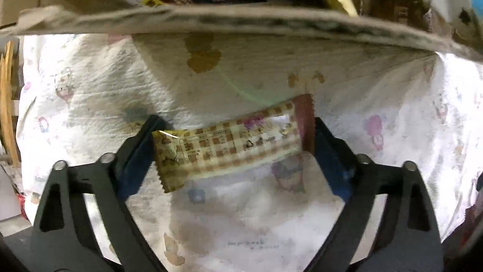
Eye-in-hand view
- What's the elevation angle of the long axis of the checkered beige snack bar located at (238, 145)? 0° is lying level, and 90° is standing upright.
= 2 degrees.
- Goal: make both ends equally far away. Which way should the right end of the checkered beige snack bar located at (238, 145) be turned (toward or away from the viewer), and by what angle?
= 0 degrees.
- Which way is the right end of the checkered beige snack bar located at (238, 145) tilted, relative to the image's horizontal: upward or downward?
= Up.
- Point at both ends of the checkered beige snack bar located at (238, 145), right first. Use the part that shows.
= (318, 116) and (156, 164)
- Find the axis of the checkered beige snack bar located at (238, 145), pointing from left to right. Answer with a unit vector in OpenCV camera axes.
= x=0.95, y=-0.30, z=0.03
